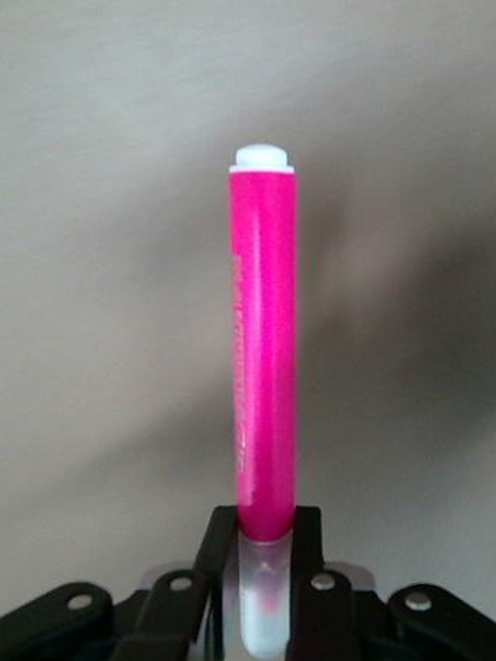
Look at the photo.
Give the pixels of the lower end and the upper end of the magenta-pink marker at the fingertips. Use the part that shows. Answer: (266,541) and (264,145)
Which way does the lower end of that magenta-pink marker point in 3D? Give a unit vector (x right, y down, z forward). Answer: (0.01, 0.97, 0.24)
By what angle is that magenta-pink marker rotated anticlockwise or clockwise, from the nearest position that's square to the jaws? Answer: 2 deg clockwise
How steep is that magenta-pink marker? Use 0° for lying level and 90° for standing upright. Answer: 6 deg
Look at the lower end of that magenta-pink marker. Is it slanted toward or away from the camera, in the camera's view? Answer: away
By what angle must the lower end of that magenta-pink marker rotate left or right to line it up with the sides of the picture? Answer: 0 deg
